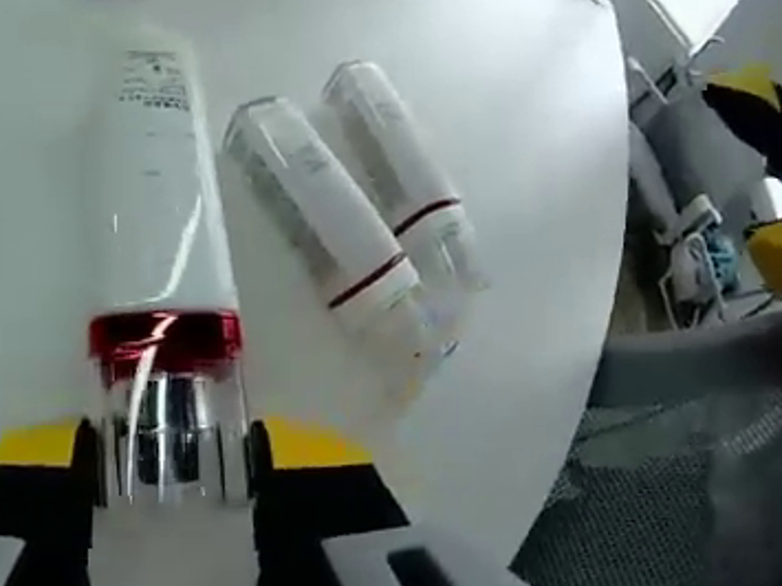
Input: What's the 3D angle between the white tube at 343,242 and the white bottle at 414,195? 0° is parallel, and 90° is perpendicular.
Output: 12 degrees
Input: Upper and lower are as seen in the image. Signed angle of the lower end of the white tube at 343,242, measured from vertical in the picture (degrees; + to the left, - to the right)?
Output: -34
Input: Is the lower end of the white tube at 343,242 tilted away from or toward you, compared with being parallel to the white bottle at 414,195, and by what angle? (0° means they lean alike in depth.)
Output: Away by 8 degrees
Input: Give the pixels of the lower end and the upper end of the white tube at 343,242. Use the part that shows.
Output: 432,385 and 243,105
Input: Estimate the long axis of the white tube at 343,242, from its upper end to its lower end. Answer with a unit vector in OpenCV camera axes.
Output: [0.56, 0.83, 0.10]
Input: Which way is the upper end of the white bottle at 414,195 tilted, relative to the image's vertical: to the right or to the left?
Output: Left
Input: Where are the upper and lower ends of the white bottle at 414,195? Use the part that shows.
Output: 338,67 and 476,330
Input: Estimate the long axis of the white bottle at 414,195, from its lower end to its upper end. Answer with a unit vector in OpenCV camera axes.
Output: [-0.42, -0.91, 0.04]
